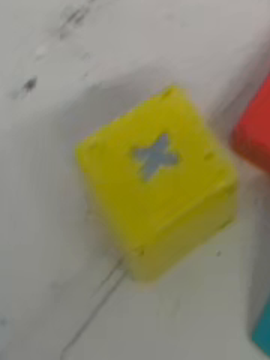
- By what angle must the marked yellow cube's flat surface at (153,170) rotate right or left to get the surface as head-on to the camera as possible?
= Turn it 4° right.
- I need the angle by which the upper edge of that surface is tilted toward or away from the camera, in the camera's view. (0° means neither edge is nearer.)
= 19° away from the camera.
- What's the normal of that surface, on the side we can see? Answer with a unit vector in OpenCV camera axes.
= x=-0.08, y=-0.32, z=-0.94
